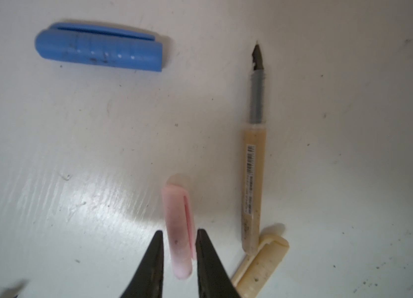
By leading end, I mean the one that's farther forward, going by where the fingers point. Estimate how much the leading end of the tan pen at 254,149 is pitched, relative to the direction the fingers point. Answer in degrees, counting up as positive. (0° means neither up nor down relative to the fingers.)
74
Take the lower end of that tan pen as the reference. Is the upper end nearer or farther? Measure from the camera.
nearer
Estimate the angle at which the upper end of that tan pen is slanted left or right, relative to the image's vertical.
right by 3°
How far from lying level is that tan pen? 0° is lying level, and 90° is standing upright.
1°
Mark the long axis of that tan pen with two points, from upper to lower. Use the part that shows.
260,43 and 248,254
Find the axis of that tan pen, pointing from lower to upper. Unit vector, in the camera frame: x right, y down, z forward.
x=0.01, y=-0.98, z=-0.21
